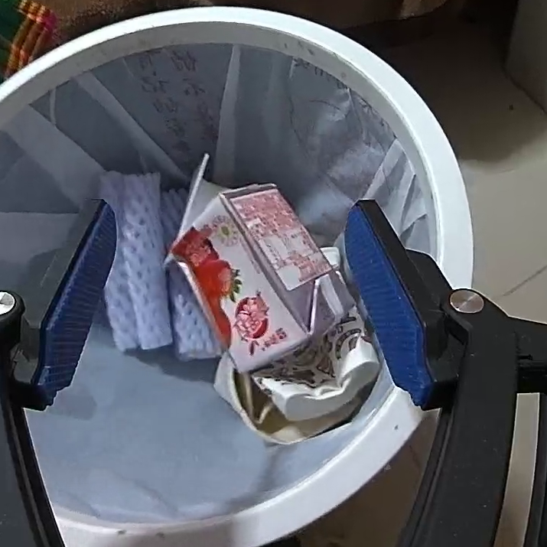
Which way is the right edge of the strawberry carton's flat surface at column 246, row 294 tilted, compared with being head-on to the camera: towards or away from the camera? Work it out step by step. Normal (right, down, forward): [-0.64, 0.18, -0.75]
Result: Towards
